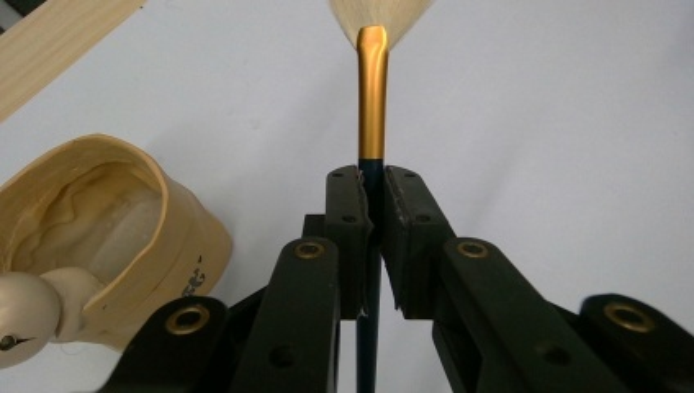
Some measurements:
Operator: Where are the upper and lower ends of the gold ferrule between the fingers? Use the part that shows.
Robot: column 373, row 26 and column 371, row 158
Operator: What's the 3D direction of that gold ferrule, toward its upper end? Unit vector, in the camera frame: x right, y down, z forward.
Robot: (0.00, -0.97, -0.23)
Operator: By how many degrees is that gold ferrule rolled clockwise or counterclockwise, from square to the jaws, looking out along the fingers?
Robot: 0°.
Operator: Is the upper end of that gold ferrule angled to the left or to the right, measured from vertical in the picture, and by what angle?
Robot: Right by 1°.
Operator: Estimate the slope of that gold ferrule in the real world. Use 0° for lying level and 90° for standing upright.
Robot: 33°.
